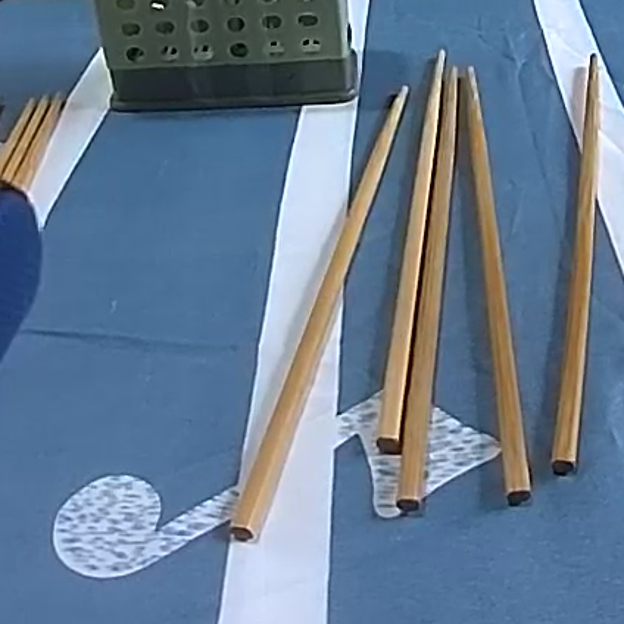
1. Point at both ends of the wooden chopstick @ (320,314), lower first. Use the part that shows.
(238,540) and (402,85)
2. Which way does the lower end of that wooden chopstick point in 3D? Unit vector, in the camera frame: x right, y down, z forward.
x=-0.25, y=0.69, z=-0.68
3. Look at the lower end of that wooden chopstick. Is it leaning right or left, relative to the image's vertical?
Left
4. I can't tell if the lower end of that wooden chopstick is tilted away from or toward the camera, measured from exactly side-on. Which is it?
Toward the camera
